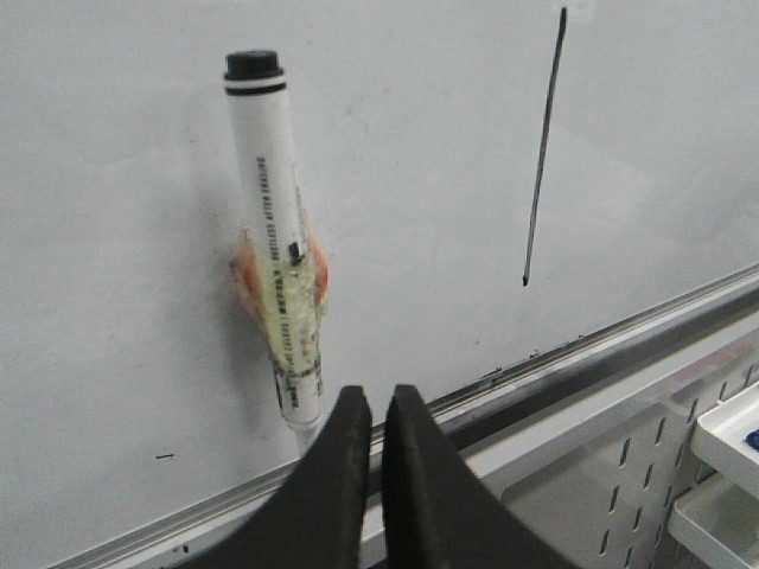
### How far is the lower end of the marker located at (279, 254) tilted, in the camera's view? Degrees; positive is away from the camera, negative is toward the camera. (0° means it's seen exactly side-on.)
25

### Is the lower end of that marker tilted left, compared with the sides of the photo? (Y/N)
N

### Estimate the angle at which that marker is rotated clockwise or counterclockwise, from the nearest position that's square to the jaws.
Counterclockwise by 6°.

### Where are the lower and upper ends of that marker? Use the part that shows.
(307, 452) and (249, 51)

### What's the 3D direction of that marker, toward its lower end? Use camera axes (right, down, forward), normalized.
(0.06, 0.90, 0.44)

